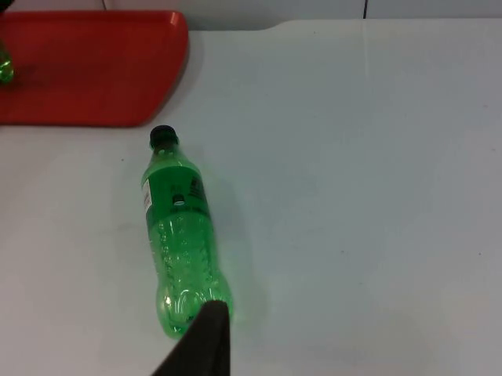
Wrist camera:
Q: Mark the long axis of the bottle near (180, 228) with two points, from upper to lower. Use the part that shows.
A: (163, 125) and (197, 333)
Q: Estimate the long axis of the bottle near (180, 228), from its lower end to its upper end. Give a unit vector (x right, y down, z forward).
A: [-0.22, -0.67, 0.71]
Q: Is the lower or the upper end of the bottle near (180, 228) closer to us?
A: lower
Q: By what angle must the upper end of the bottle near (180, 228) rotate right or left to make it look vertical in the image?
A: turn it 9 degrees right
